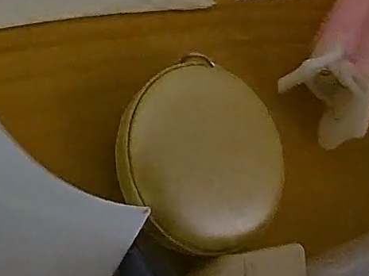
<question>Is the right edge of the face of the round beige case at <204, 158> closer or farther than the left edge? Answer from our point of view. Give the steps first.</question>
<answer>Normal (right, down, forward): [0.47, -0.24, -0.85]
Result: farther</answer>
